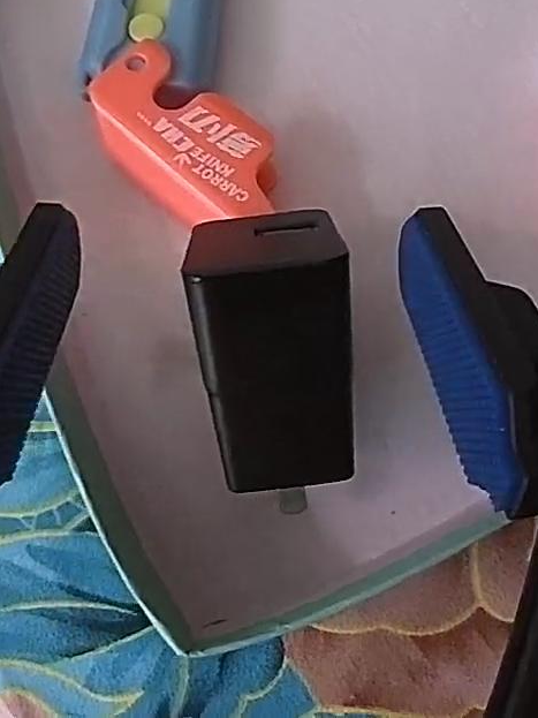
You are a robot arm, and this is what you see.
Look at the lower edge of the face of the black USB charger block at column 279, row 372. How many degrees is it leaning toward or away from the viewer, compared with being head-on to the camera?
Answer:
Away by 32°.
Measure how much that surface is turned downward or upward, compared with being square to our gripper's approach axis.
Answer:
Up by 11°.
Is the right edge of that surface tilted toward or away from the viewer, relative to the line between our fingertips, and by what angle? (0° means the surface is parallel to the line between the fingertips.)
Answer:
Away by 2°.
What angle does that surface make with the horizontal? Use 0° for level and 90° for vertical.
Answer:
41°.
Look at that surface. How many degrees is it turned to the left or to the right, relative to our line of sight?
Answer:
Right by 7°.
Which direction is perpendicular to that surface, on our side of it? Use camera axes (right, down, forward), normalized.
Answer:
[0.09, 0.51, -0.85]
